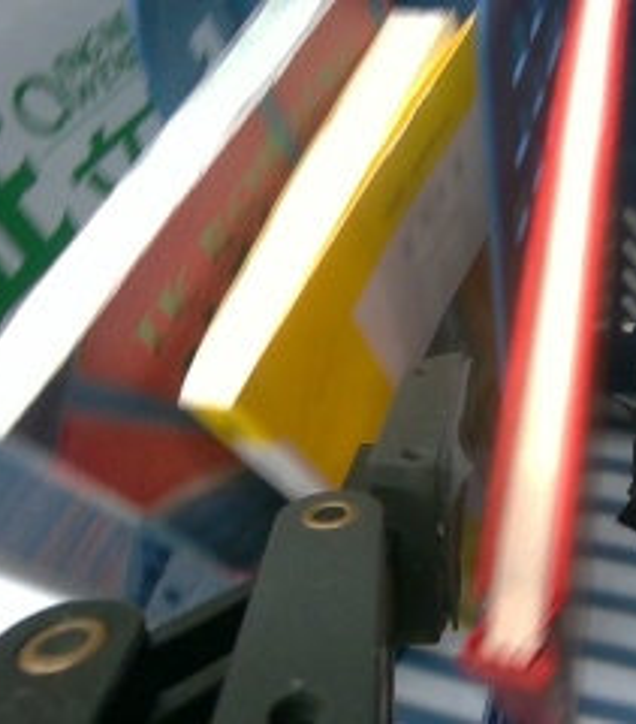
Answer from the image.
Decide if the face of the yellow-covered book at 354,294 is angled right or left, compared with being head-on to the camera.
Right
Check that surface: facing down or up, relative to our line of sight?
Down
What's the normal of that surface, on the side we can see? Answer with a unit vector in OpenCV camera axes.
[0.79, 0.18, -0.58]
